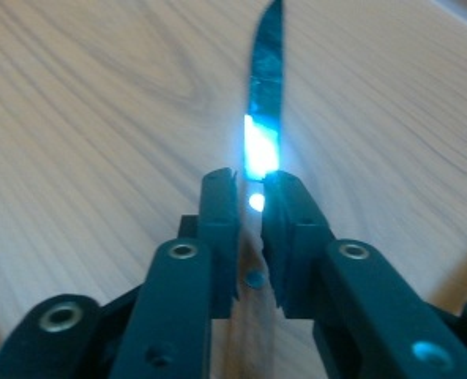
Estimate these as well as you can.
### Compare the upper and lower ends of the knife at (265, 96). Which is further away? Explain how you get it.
Ends: lower (259, 180); upper (271, 0)
Axis, upper to lower (right, down, forward): x=-0.09, y=0.91, z=-0.40
Result: The upper end.

